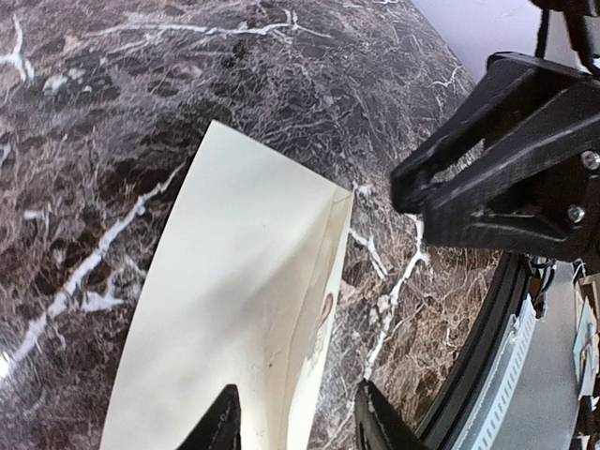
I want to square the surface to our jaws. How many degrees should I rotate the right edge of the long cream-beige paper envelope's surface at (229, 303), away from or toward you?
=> turn it 30° toward me
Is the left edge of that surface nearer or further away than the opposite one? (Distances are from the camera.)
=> nearer
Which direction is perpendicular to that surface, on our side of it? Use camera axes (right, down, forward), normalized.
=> x=0.51, y=-0.28, z=-0.81
